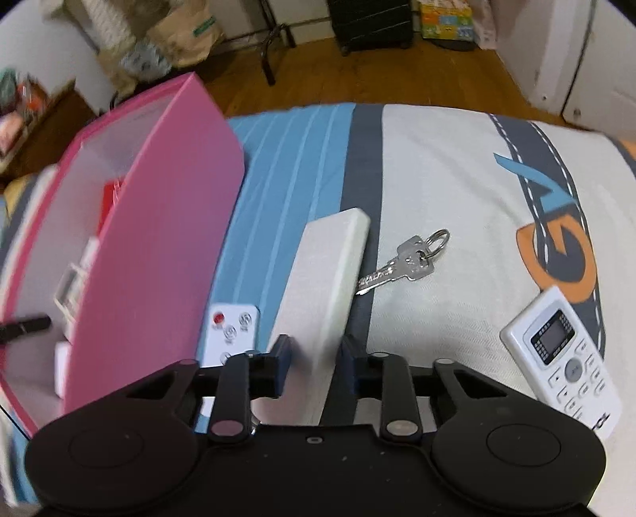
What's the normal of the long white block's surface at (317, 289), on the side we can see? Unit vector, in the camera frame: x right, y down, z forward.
x=-0.56, y=-0.53, z=-0.64
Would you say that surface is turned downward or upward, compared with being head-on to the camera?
upward
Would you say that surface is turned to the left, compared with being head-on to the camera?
yes
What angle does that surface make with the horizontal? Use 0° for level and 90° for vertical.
22°
